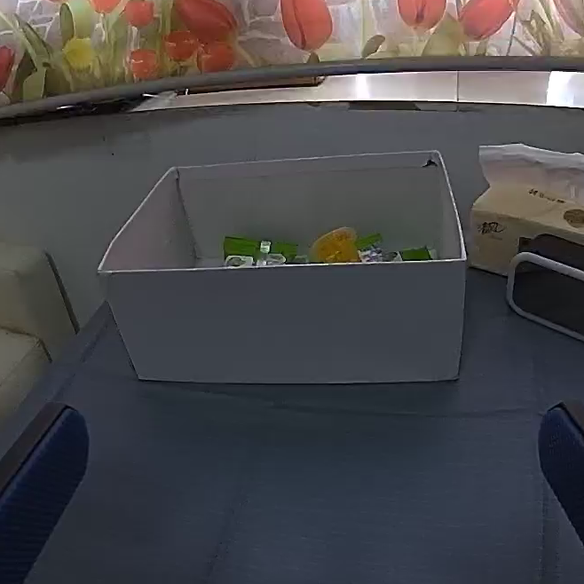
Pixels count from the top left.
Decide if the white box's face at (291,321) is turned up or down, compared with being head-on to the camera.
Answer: down
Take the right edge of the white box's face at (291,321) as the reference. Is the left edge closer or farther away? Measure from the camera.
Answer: farther away
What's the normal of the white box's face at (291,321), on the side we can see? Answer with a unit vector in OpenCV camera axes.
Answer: x=-0.12, y=0.59, z=-0.80
